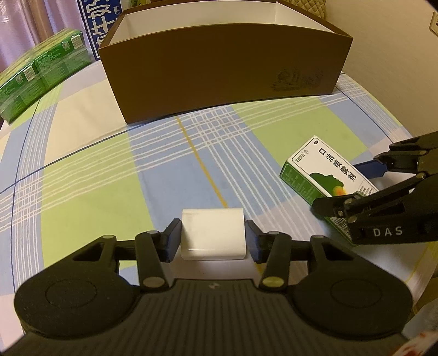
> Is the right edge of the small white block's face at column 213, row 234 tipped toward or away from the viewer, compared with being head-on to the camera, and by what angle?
2° toward
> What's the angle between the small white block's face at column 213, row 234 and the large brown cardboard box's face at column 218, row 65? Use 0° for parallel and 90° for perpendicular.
89°
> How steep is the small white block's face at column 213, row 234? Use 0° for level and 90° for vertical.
1°
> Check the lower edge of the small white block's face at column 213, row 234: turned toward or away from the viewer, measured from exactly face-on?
toward
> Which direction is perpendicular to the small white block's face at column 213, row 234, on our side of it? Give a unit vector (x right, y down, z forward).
(-0.01, -0.50, -0.86)
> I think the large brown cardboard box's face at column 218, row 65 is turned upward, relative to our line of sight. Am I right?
no
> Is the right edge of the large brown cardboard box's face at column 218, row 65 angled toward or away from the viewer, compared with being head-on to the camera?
away
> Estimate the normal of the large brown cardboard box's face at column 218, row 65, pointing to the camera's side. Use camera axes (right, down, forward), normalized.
(0.26, 0.84, -0.48)
